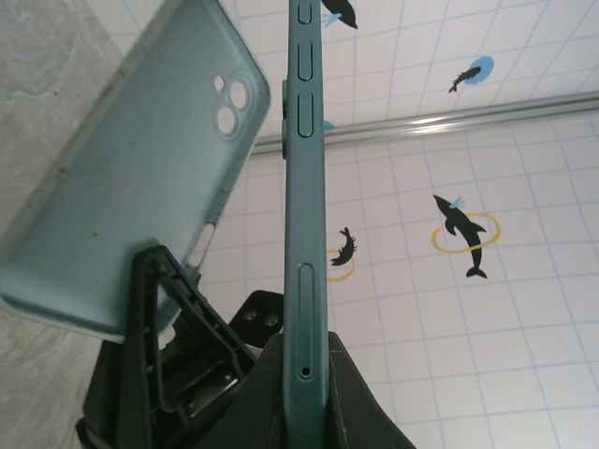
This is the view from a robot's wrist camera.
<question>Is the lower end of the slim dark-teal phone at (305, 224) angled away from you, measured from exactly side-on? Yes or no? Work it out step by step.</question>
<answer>Ends: lower (307, 448); upper (303, 0)
Axis, upper to lower (right, down, forward): [0.00, 0.96, -0.29]
Result: no</answer>
